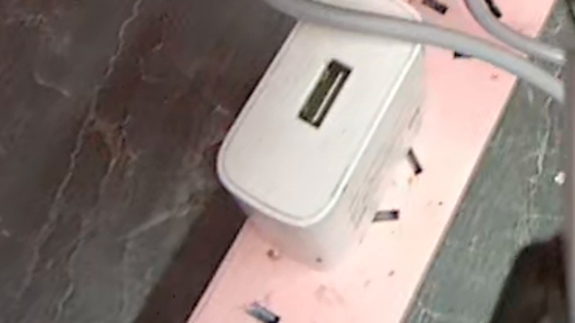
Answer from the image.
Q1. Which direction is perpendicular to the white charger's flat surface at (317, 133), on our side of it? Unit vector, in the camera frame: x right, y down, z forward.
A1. x=-0.12, y=-0.22, z=-0.97

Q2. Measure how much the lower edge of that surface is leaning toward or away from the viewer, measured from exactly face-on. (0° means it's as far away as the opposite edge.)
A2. Toward the viewer by 14 degrees.

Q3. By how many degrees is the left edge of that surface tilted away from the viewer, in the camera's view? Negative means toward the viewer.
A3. 6

